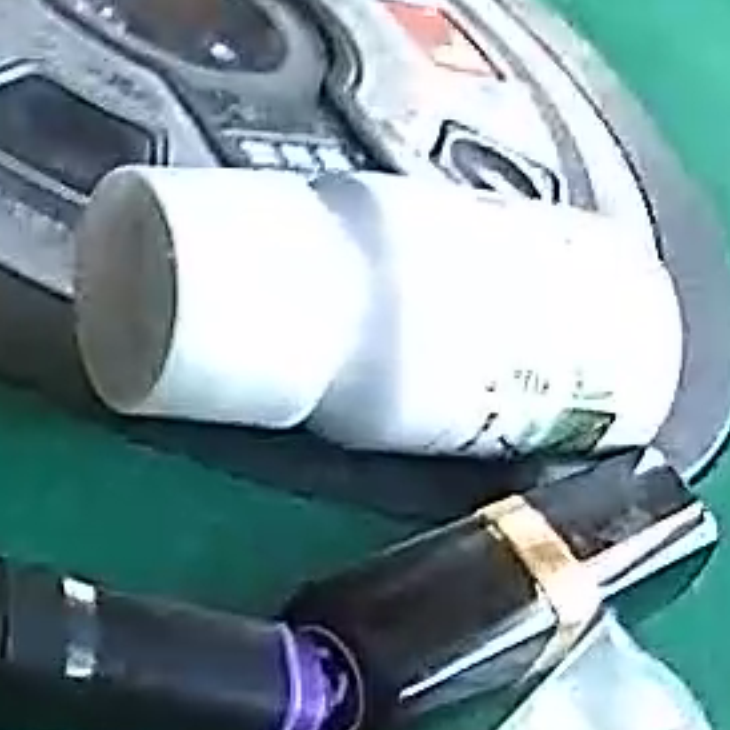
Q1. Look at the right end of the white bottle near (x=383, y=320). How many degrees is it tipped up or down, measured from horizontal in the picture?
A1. 9 degrees down

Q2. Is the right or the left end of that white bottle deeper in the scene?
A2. Right

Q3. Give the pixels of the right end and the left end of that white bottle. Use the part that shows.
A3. (x=681, y=373) and (x=78, y=280)

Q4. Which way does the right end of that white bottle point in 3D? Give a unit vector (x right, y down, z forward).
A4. [0.84, 0.08, 0.53]

